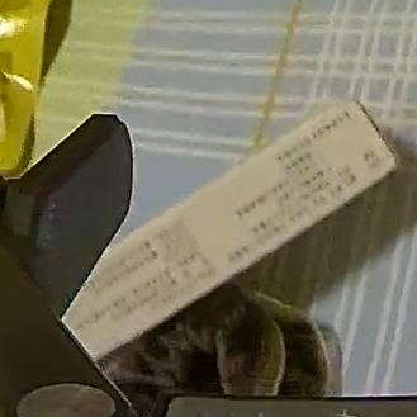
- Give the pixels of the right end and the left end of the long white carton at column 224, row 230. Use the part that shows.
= column 377, row 125 and column 68, row 330
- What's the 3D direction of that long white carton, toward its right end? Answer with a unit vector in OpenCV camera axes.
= (0.83, -0.56, -0.04)
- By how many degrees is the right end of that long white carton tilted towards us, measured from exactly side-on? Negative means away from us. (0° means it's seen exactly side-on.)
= 3
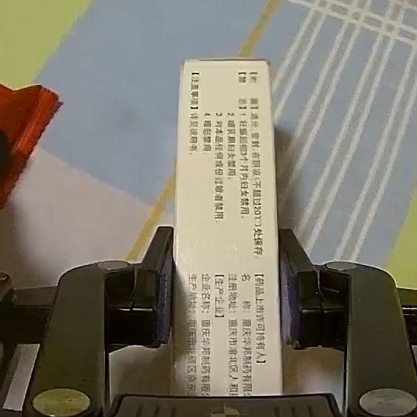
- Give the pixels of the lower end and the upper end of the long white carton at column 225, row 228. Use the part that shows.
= column 228, row 395 and column 222, row 59
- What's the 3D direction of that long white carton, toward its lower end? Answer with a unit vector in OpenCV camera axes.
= (0.01, 0.96, -0.29)
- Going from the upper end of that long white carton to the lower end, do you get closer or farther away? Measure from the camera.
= Closer.
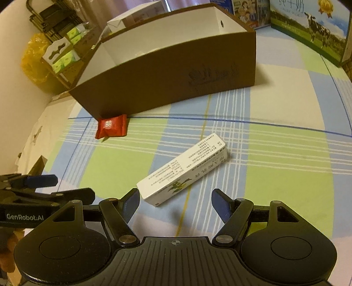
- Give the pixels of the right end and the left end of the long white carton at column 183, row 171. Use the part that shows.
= column 224, row 141 and column 142, row 199
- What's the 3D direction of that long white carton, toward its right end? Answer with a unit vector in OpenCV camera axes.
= (0.81, -0.58, 0.07)
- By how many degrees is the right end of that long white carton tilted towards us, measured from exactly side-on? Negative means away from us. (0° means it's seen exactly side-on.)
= -1
